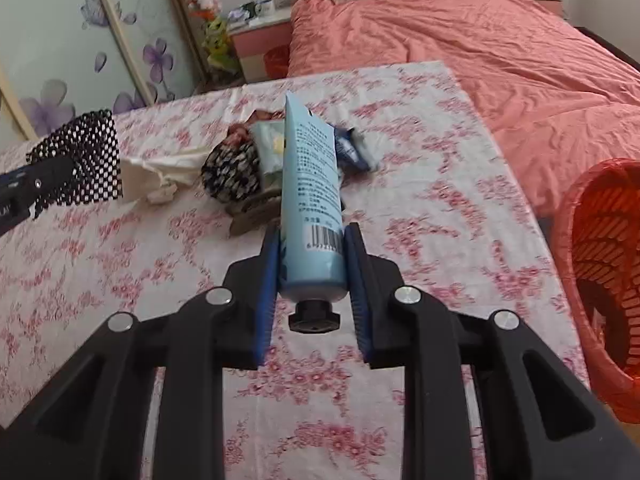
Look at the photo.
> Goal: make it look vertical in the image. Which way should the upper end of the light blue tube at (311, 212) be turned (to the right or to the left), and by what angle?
Turn it right by 2°.
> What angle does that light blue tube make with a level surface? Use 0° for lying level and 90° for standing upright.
9°.
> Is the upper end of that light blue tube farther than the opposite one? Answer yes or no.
Yes.
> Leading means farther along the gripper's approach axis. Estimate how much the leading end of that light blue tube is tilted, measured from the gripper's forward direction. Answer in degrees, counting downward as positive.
-33
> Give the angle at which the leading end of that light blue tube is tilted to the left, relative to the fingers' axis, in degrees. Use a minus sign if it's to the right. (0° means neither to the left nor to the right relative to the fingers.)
2
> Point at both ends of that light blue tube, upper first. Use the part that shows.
(308, 91) and (314, 331)
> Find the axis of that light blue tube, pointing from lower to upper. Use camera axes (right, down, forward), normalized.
x=-0.04, y=-0.88, z=0.47
